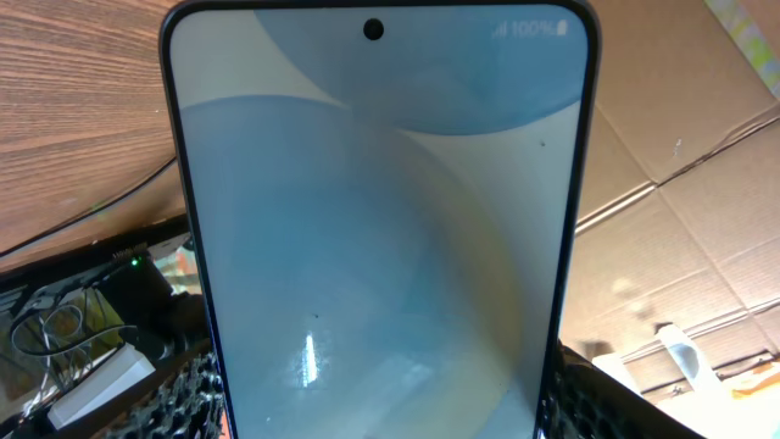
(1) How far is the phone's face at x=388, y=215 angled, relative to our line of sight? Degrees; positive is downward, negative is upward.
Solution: 17
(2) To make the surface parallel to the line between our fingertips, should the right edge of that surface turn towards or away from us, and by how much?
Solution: turn it 2° away from us
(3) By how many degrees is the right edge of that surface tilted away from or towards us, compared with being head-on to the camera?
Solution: 2° towards
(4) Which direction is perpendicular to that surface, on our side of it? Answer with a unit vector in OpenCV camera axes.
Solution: x=-0.04, y=0.31, z=-0.95
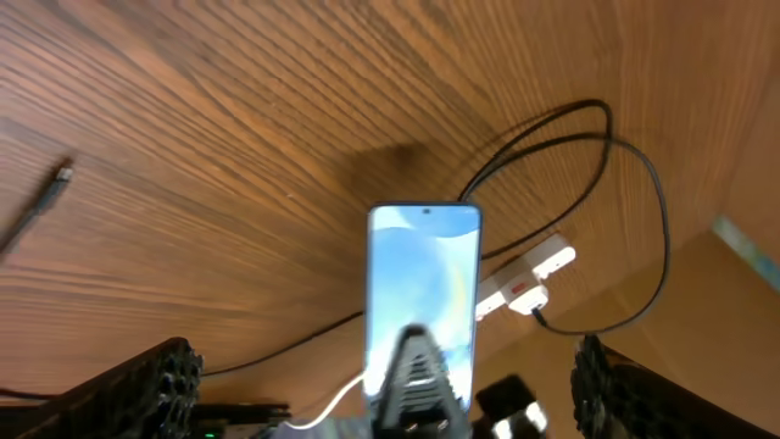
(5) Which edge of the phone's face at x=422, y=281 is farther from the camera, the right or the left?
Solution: right
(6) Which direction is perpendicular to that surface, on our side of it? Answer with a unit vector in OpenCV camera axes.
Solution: x=0.17, y=0.21, z=-0.96
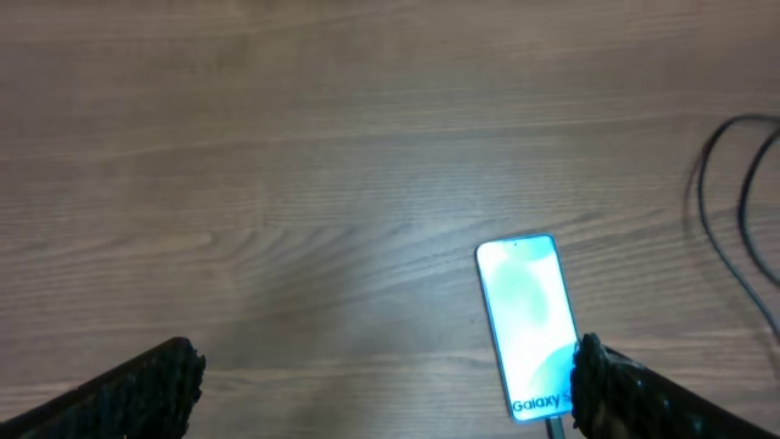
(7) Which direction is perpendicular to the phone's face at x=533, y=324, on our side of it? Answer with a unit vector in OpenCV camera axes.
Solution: x=0.03, y=-0.19, z=-0.98
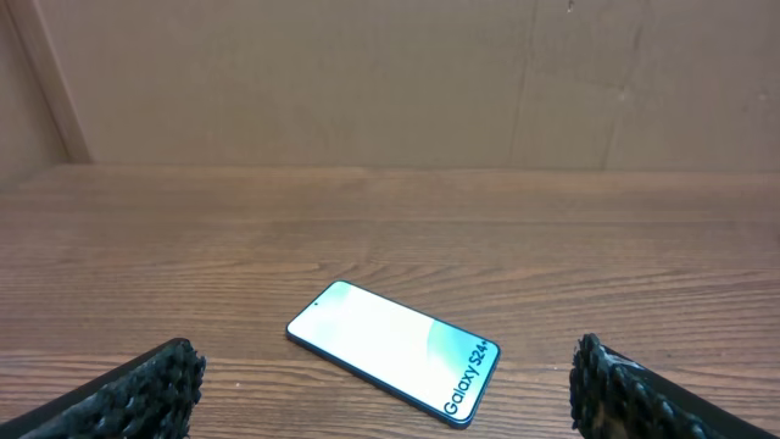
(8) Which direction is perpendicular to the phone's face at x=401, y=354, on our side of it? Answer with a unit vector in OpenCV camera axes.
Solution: x=-0.01, y=-0.86, z=-0.52
